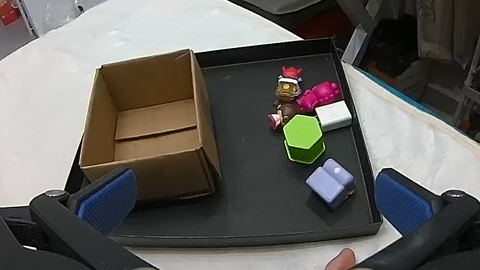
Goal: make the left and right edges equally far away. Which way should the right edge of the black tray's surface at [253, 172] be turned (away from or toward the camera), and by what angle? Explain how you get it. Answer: Normal (right, down, forward): [-0.13, -0.63, -0.76]
Result: turn it 7° away from the camera
